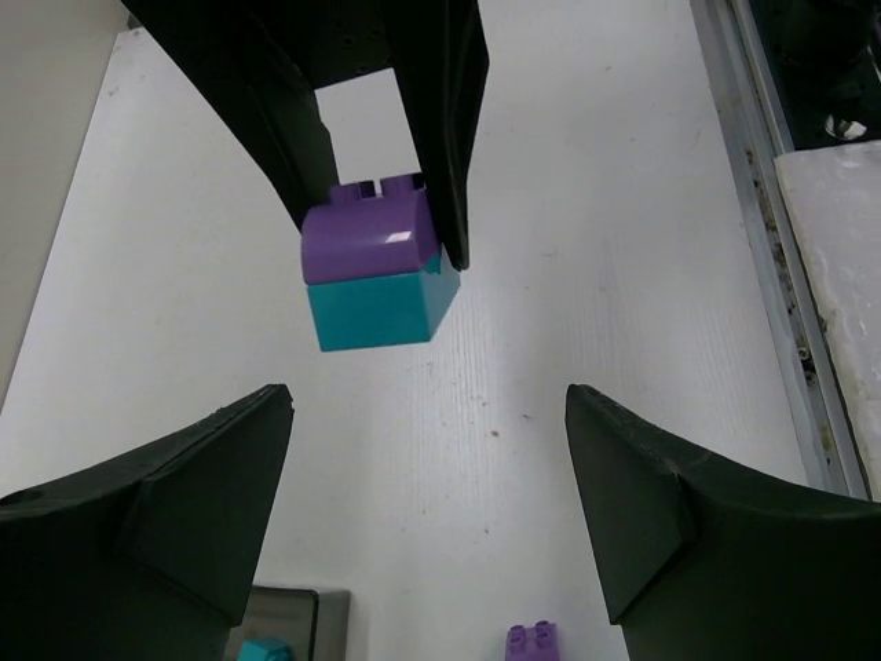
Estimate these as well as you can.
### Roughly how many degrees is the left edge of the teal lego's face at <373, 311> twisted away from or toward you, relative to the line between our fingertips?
10° away

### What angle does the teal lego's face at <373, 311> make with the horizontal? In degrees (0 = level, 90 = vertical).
42°

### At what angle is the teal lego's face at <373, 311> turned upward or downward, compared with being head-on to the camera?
19° down

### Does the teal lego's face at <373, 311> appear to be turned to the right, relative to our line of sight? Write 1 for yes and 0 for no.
0

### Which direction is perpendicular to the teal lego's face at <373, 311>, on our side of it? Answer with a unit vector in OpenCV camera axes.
[-0.18, 0.34, -0.92]

